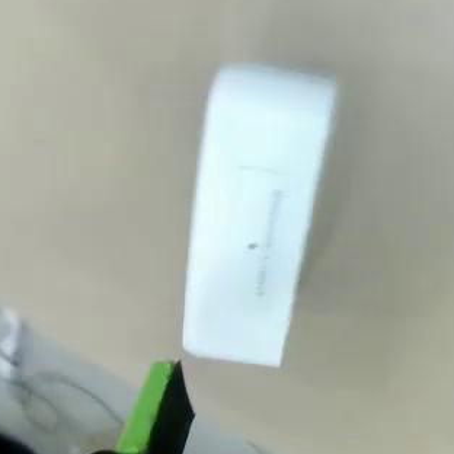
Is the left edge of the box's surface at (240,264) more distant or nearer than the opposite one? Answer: more distant
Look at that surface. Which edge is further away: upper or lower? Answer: lower
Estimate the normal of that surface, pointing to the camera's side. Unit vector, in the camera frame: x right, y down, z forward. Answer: x=-0.24, y=0.38, z=-0.90
